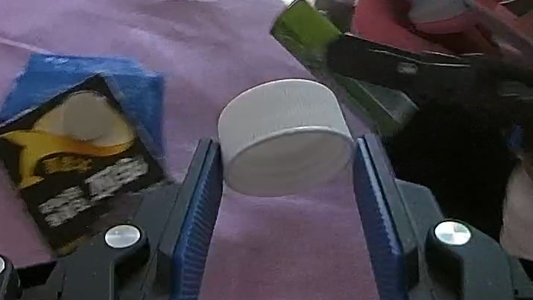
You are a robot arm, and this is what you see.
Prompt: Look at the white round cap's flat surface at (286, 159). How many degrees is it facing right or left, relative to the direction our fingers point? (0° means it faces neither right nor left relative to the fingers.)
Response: 10° right.

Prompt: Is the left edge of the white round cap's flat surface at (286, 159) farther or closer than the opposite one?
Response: Closer.

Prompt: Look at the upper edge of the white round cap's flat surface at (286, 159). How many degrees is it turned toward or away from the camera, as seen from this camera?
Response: 52° toward.

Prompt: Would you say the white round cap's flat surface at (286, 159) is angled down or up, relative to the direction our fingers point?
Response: Down.

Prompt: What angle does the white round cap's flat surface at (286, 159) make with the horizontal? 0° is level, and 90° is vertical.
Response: 83°.

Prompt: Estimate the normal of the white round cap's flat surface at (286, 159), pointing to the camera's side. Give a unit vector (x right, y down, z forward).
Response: (0.14, 0.76, -0.63)

